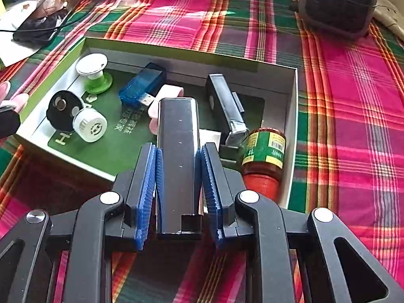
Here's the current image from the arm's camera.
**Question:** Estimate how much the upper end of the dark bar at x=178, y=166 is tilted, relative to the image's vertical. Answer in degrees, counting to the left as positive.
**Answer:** 0

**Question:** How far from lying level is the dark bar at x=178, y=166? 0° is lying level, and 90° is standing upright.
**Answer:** 2°.

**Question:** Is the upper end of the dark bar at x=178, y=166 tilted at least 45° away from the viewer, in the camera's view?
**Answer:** No.

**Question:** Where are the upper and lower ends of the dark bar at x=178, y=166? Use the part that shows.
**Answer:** x=178, y=96 and x=177, y=235

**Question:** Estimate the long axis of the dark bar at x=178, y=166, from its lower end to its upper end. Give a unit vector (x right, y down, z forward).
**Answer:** [-0.05, -0.89, 0.46]

